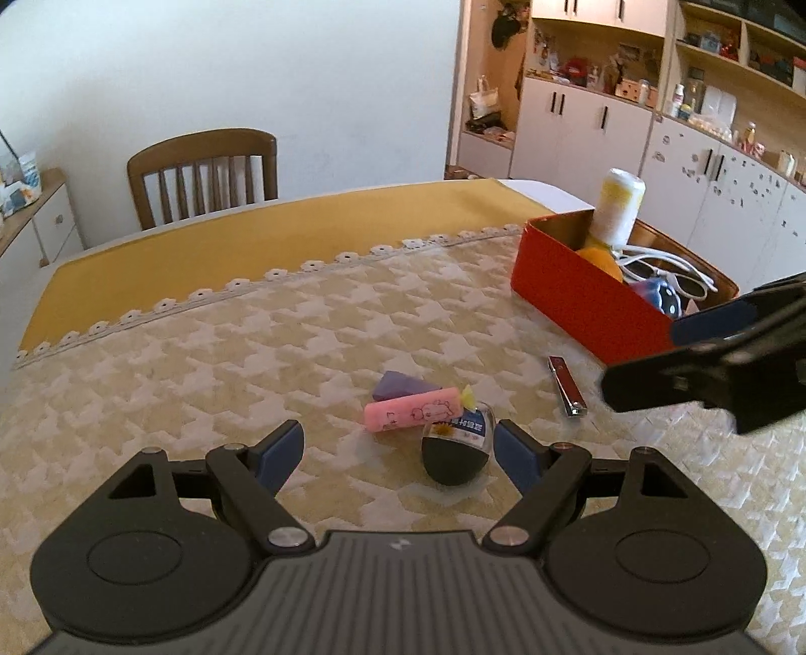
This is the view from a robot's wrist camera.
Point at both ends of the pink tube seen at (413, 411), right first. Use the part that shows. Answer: (462, 402) and (364, 419)
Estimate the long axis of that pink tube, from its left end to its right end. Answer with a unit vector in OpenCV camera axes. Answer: [0.94, -0.22, -0.25]
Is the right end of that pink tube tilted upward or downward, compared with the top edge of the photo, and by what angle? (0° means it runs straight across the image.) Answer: 10 degrees up
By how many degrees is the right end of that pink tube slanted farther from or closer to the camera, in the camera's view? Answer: 16 degrees closer
